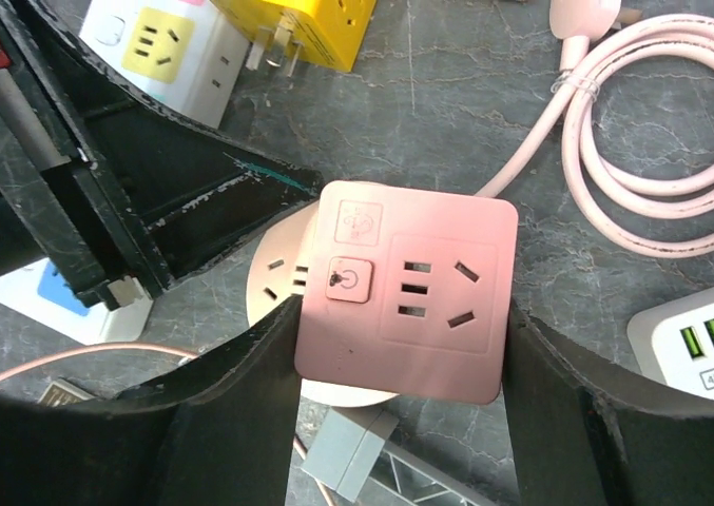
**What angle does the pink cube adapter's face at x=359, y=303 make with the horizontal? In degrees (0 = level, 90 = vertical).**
9 degrees

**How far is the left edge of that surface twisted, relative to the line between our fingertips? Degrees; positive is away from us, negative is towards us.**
3

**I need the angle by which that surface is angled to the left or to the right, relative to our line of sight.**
to the left by 9 degrees

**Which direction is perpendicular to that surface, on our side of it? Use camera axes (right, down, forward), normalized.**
x=-0.16, y=-0.14, z=-0.98

